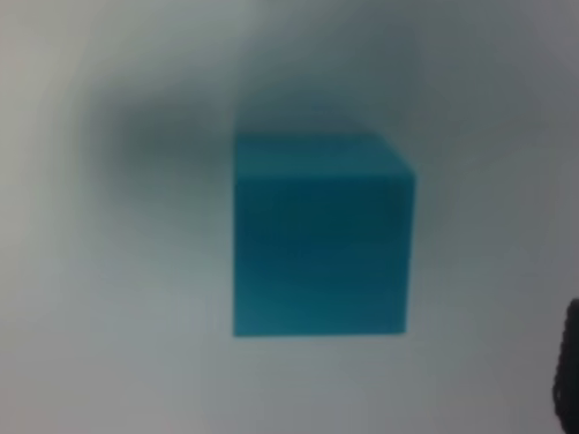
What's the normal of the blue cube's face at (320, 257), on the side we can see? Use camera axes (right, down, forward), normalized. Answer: x=0.11, y=0.26, z=-0.96
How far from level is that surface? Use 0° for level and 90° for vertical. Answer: 1°
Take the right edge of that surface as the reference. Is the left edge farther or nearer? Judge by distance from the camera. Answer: Nearer
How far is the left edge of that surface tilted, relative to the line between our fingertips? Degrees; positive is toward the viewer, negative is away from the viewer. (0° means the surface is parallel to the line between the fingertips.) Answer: 0
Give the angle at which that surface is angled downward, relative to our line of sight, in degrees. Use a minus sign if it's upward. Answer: 19
